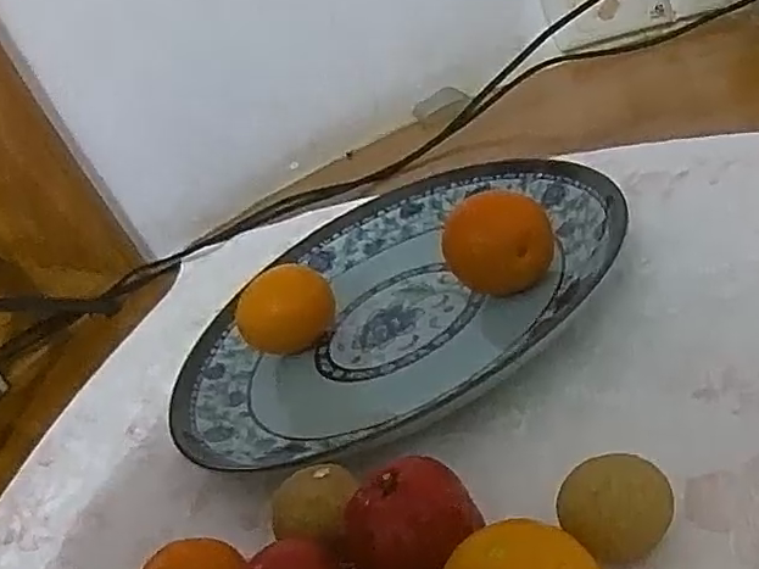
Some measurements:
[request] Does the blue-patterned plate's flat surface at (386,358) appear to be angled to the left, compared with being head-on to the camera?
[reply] Yep.
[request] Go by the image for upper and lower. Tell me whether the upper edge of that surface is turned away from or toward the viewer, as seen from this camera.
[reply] Away.
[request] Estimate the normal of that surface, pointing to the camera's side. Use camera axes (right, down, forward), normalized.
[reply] x=-0.44, y=-0.80, z=-0.40
